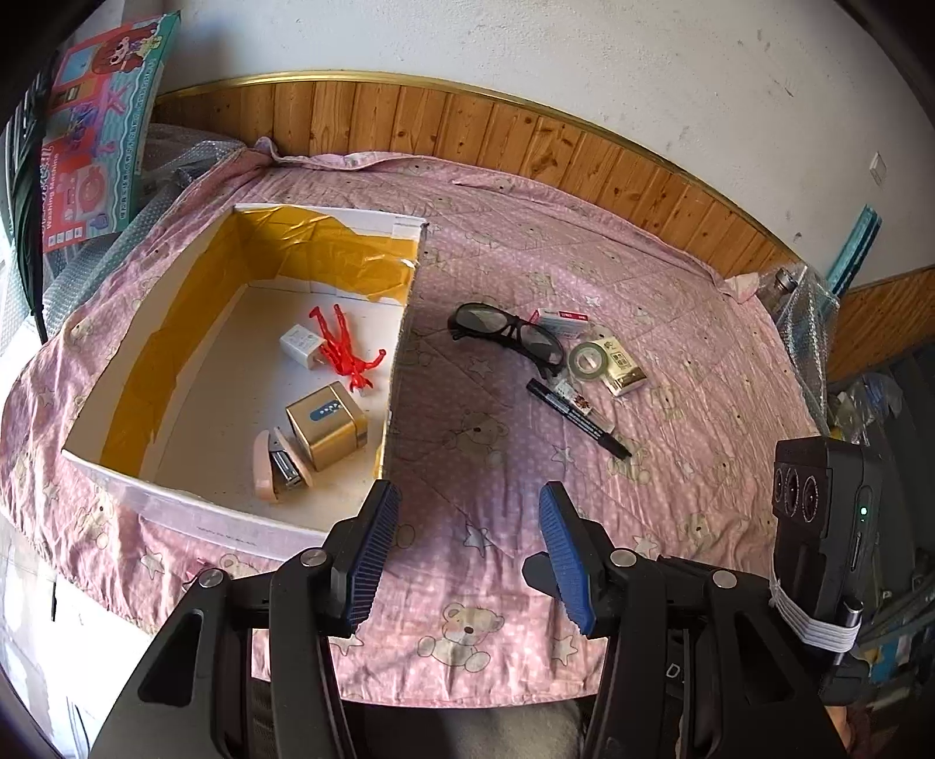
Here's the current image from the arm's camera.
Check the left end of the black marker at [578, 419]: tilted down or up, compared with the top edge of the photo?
Up
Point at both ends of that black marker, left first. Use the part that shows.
[528, 381] and [628, 458]
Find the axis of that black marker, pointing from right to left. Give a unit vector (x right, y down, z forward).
x=-0.78, y=-0.59, z=0.22
